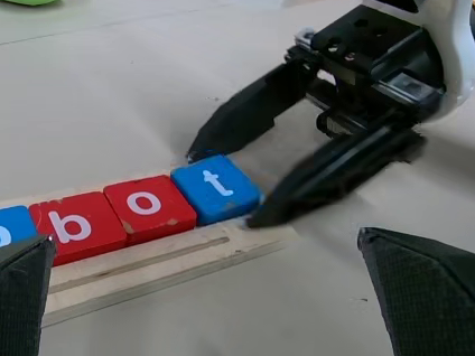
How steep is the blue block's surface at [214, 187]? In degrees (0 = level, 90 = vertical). 3 degrees
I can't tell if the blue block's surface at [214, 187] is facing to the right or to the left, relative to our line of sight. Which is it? to the right
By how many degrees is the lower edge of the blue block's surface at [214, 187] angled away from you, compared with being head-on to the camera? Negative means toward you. -50
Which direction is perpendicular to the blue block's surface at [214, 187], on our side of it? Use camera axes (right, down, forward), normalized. (0.20, -0.77, -0.61)
